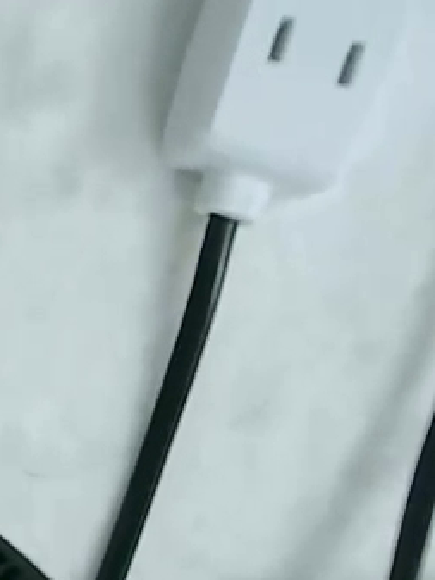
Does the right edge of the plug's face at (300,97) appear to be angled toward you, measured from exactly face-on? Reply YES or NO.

NO

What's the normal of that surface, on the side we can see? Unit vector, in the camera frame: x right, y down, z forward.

x=0.46, y=0.06, z=-0.89

